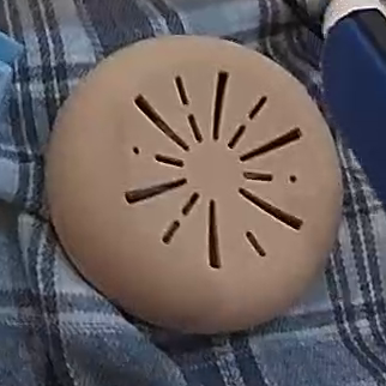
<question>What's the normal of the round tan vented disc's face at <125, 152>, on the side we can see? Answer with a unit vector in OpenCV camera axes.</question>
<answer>x=0.43, y=-0.32, z=-0.84</answer>
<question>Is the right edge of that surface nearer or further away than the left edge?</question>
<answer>further away</answer>
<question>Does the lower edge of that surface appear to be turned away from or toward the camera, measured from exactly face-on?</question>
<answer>toward</answer>
